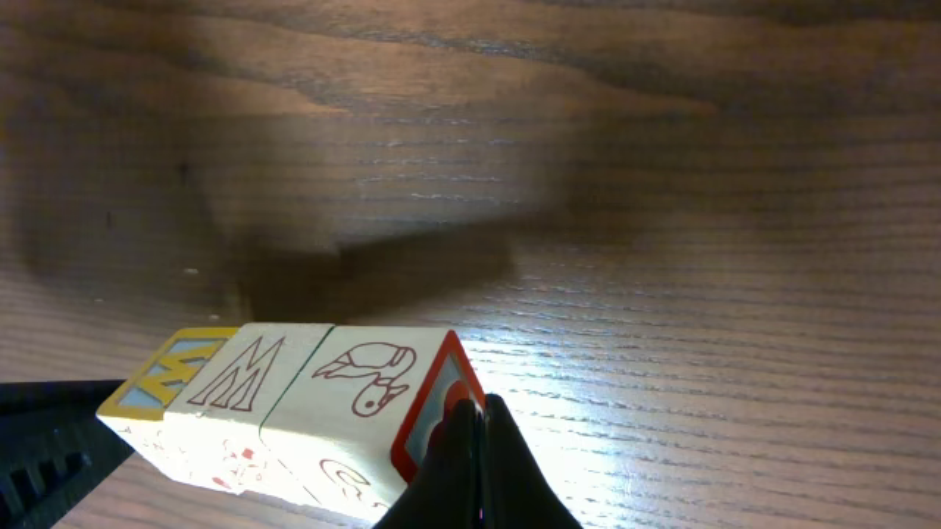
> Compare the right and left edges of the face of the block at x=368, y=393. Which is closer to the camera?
right
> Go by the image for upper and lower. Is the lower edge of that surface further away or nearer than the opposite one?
nearer
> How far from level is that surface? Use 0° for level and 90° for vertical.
61°
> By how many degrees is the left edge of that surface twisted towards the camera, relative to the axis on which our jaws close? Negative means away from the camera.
-14
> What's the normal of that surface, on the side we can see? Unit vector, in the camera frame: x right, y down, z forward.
(-0.24, -0.79, -0.56)
